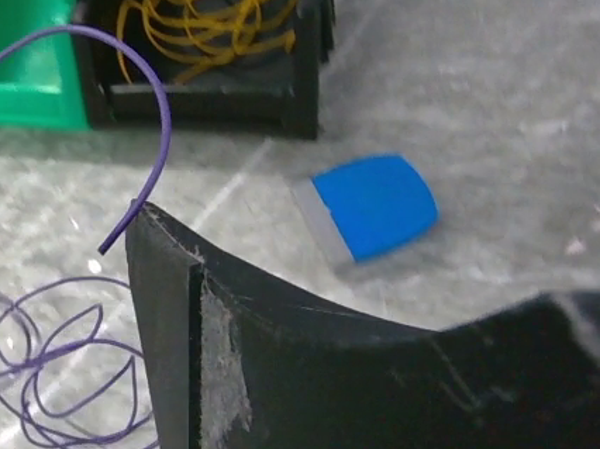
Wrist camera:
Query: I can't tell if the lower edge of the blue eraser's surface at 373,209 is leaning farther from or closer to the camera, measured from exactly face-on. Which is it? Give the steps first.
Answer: Normal (right, down, forward): x=-0.01, y=-0.26, z=-0.97
Result: Closer to the camera.
